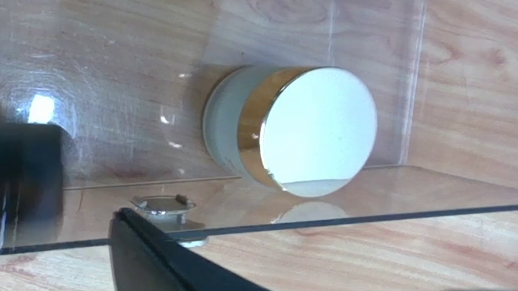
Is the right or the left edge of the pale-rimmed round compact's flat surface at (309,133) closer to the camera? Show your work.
Normal (right, down, forward): x=0.55, y=0.13, z=-0.82
Result: Left.

